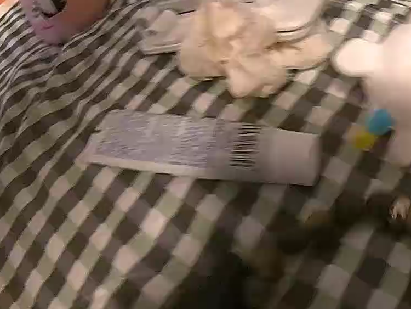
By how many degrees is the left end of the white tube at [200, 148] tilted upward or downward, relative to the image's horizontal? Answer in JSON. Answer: {"direction": "up", "degrees": 8}
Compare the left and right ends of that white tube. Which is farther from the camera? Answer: the left end
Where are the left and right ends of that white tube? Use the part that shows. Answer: [83, 131] and [320, 165]
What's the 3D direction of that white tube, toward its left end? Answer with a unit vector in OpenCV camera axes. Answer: [-0.84, -0.13, 0.53]
